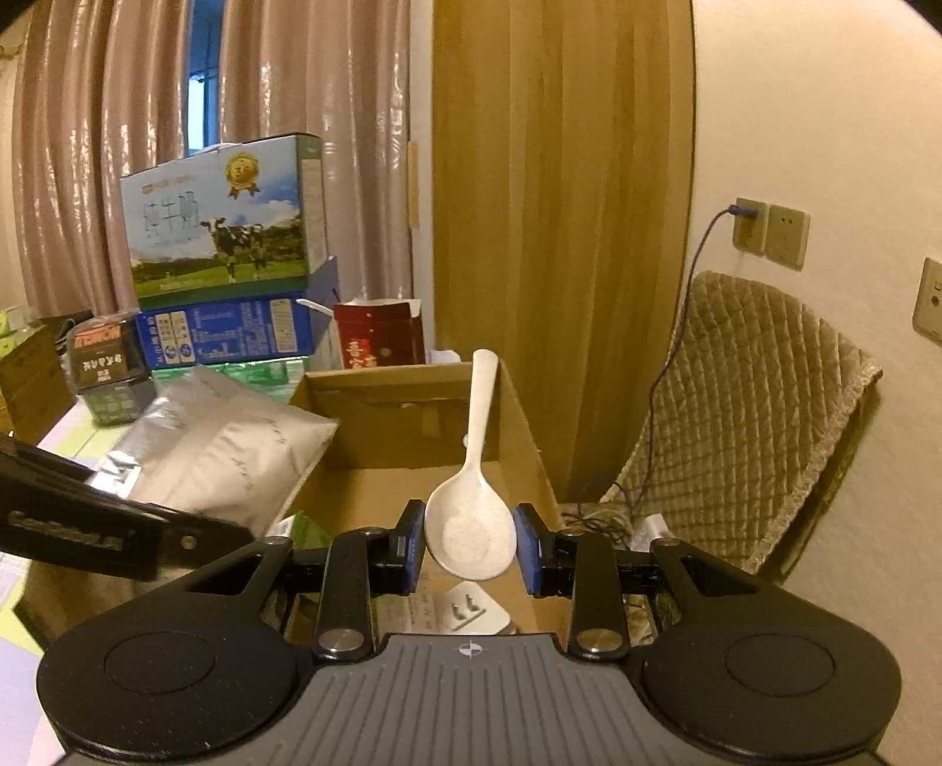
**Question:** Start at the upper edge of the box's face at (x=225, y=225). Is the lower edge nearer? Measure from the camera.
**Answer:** No

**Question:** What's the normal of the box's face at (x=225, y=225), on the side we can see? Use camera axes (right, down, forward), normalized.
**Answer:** (0.08, 0.48, -0.87)

